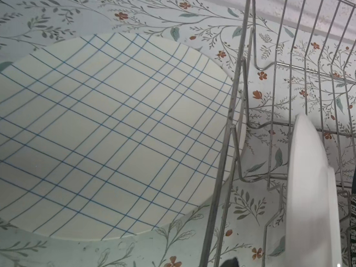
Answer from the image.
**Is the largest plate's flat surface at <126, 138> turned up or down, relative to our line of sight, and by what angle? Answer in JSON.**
{"direction": "up", "degrees": 30}

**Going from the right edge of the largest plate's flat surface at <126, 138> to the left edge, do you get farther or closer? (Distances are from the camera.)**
farther

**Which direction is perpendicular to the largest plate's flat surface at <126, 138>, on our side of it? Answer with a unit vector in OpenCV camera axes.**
[-0.13, -0.50, -0.86]

